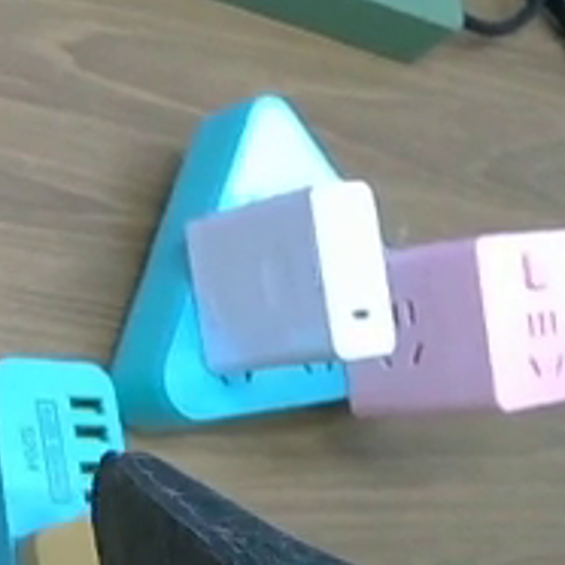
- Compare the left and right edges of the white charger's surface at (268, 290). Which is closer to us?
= Right.
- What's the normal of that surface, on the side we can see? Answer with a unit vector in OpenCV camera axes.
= (-0.68, 0.05, -0.74)
